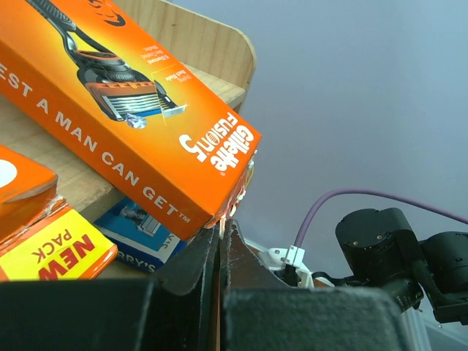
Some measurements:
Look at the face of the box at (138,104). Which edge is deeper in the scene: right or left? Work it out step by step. Normal (right, down, forward): [0.56, -0.58, -0.59]
Result: right
